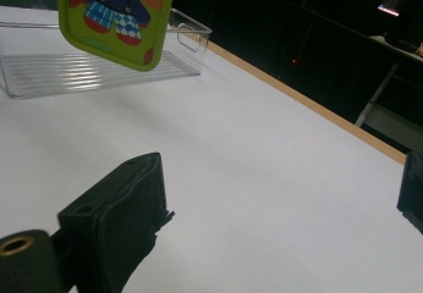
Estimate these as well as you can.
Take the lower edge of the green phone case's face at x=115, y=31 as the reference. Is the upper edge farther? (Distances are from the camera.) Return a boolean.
false
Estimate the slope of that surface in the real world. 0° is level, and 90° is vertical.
89°
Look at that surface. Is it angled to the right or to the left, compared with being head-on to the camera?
left
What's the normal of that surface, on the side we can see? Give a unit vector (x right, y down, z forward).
[-0.14, 0.60, -0.79]
